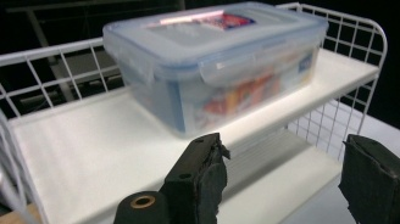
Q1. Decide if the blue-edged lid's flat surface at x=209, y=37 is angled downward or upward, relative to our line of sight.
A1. Up

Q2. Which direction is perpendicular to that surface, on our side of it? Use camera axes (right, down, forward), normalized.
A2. x=-0.11, y=-0.84, z=-0.53

